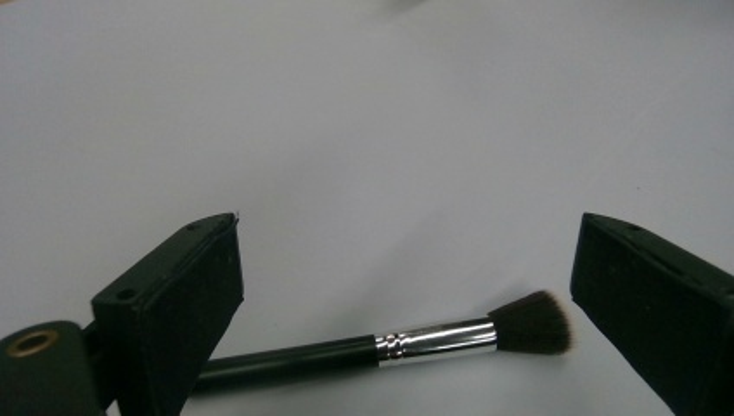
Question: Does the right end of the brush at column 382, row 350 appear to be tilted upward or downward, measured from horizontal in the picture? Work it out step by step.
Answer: Ends: right column 567, row 321; left column 194, row 378
Result: Up

